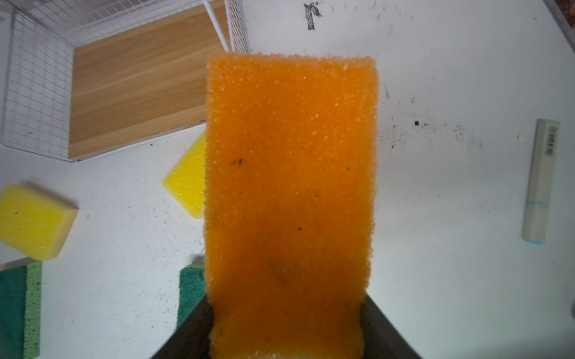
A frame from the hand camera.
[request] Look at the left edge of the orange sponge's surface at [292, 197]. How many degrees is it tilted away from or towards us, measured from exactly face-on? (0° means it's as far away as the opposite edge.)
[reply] 0°
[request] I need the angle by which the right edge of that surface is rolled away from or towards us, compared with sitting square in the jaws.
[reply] Towards us by 2°
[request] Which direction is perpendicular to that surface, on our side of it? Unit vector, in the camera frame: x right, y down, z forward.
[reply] (-0.02, 0.00, -1.00)
